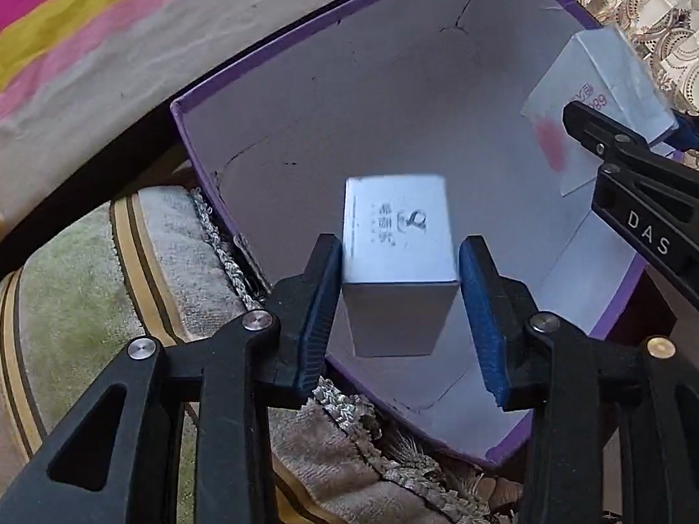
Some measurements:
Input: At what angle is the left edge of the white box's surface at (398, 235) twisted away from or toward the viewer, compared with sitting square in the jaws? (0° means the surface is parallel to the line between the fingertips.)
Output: 1 degree toward
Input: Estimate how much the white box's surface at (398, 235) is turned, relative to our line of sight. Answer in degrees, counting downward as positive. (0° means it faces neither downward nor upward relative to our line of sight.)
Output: -30
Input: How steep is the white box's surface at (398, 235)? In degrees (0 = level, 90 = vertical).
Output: 24 degrees
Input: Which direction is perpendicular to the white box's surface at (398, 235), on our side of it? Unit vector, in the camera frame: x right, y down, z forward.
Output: [-0.07, -0.45, -0.89]
